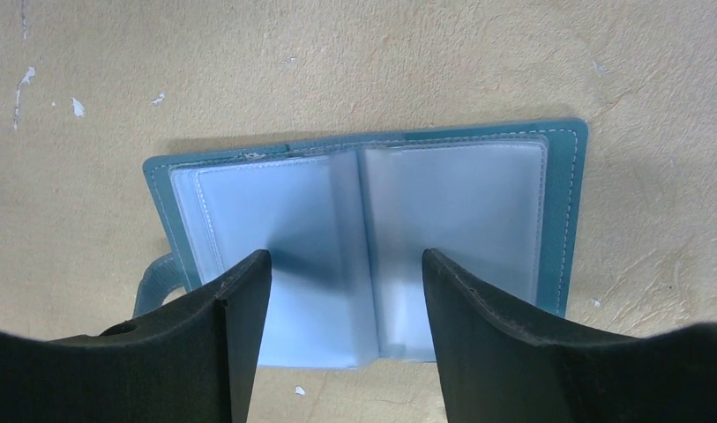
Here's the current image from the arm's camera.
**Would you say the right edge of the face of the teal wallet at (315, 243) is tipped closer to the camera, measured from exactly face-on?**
Yep.

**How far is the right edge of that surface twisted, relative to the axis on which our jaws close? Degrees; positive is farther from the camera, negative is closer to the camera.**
-6

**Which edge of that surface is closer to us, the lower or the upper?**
Upper.

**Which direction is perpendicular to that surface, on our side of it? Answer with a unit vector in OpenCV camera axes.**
[-0.08, 0.34, -0.94]

